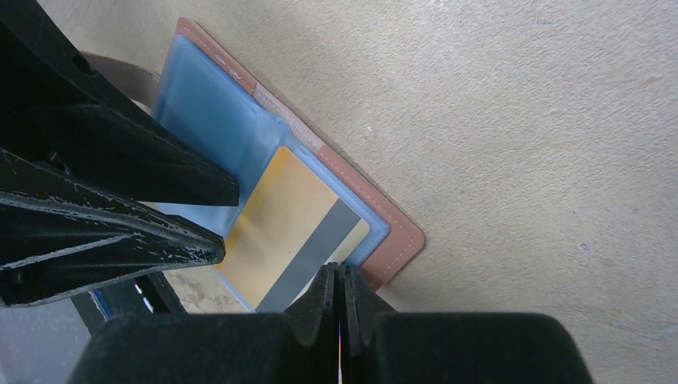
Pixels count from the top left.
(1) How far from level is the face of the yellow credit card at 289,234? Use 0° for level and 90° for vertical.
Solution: 2 degrees
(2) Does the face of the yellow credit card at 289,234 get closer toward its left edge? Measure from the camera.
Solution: nope
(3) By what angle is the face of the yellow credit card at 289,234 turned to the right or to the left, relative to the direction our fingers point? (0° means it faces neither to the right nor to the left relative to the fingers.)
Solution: to the left by 31 degrees
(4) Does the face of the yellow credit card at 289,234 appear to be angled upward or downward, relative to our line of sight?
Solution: downward
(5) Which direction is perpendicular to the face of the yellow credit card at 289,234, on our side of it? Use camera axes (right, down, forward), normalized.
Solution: x=-0.47, y=0.20, z=-0.86
